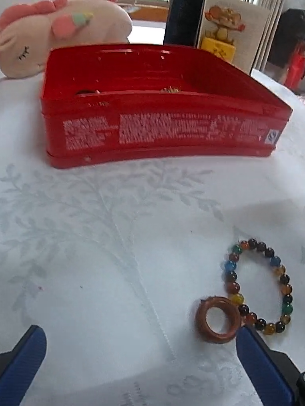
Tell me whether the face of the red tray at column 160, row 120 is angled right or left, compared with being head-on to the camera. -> Right
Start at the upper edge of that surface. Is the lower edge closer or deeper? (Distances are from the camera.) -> Deeper
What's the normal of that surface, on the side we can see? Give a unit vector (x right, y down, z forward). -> (0.29, 0.72, -0.64)
